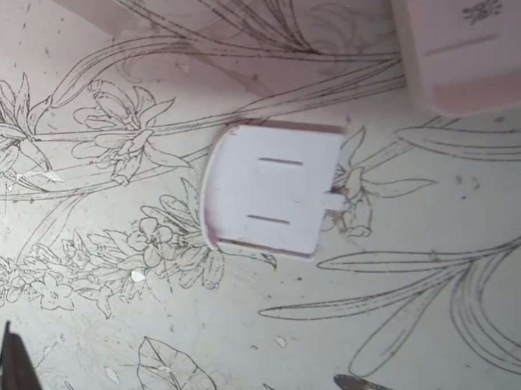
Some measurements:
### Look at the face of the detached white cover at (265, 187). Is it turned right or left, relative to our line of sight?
Right

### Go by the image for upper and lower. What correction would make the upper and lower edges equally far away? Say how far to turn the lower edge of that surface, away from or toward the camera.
Turn it 18 degrees toward the camera

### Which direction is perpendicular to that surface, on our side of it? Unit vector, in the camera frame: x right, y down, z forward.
(0.22, 0.31, -0.92)

